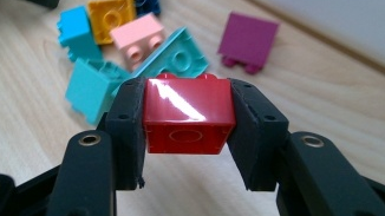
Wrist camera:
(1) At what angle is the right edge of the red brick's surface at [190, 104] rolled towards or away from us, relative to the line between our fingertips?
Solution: 0 degrees
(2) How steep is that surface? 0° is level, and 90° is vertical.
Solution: 8 degrees
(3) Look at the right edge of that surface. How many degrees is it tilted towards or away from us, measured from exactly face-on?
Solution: away from us by 7 degrees
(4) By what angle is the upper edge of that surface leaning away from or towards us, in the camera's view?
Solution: away from us by 29 degrees
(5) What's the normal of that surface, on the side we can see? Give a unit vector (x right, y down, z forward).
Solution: (0.11, -0.48, -0.87)
